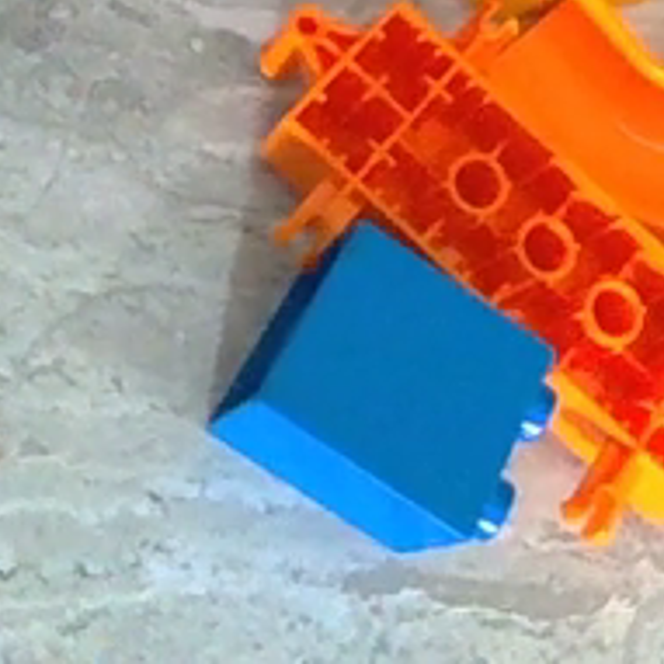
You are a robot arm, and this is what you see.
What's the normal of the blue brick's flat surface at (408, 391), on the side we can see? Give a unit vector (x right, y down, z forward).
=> (0.29, -0.18, -0.94)
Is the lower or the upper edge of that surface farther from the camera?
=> the upper edge
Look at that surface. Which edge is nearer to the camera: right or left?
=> the left edge
